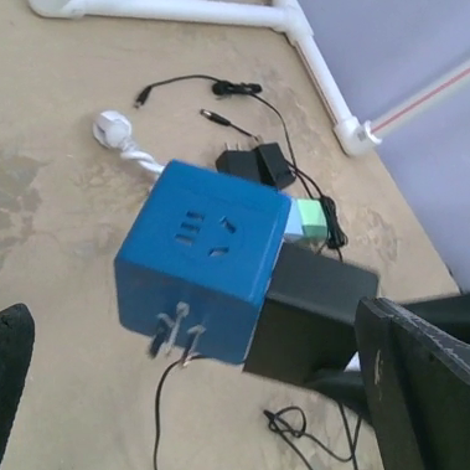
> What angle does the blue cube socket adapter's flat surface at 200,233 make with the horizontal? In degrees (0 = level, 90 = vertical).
31°.
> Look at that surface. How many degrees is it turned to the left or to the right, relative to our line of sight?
6° right.
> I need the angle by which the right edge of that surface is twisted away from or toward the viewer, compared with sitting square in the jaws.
7° away.
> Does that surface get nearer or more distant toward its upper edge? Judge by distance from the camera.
More distant.
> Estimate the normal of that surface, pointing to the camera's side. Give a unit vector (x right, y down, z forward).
x=0.14, y=-0.56, z=-0.82
